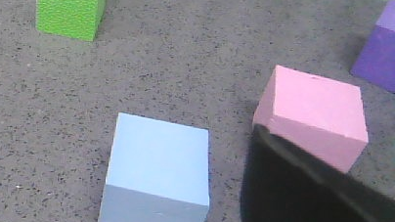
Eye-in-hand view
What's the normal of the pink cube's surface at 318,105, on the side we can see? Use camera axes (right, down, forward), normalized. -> [0.22, -0.70, -0.68]
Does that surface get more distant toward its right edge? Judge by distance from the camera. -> Yes
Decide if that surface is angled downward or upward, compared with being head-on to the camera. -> Up
